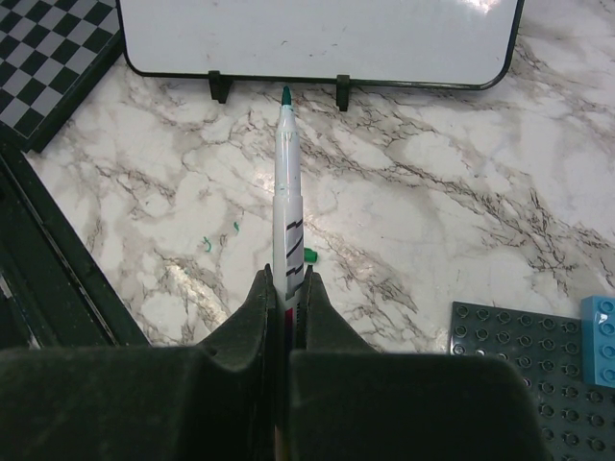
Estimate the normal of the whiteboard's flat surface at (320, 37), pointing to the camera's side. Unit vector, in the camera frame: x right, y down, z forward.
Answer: [-0.27, 0.39, -0.88]
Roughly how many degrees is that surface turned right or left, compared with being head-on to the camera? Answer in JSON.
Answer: {"direction": "left", "degrees": 14}
